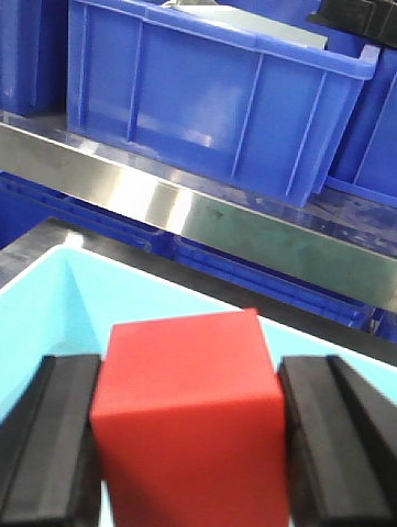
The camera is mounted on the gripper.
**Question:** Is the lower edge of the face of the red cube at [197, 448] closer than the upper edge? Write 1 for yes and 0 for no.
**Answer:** 0

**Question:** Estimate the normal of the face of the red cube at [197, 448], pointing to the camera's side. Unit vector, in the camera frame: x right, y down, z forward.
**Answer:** [0.08, 0.43, -0.90]

